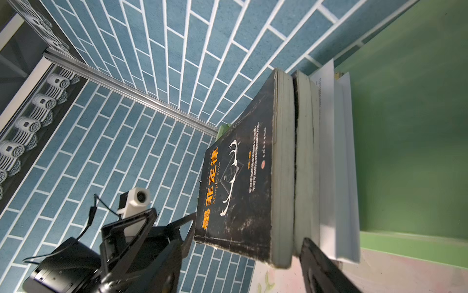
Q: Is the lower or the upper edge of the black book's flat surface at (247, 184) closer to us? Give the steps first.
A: Normal (right, down, forward): x=-0.90, y=-0.29, z=-0.33
Result: Lower.
